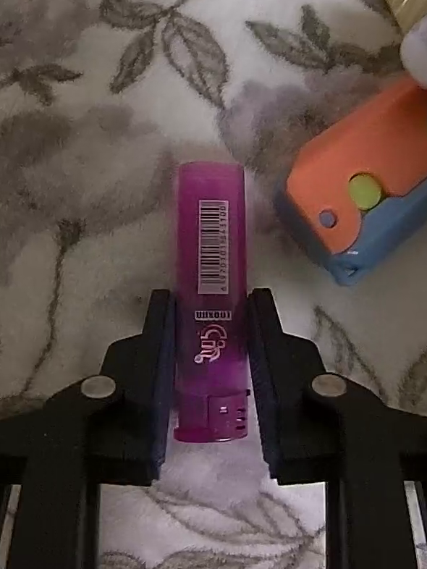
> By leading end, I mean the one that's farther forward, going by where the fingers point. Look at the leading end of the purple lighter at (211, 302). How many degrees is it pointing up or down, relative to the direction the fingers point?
up by 62°
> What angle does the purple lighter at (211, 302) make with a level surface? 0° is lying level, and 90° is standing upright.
4°
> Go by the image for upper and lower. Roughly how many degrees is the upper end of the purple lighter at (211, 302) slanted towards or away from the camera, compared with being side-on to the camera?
towards the camera by 2°
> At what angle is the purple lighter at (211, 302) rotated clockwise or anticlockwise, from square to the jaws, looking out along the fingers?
0°
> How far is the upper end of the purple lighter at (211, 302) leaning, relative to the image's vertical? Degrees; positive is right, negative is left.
1
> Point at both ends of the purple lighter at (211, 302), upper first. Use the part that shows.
(212, 161) and (209, 442)
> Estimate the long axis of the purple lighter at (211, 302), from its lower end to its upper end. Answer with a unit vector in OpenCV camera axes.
(0.01, -1.00, 0.00)
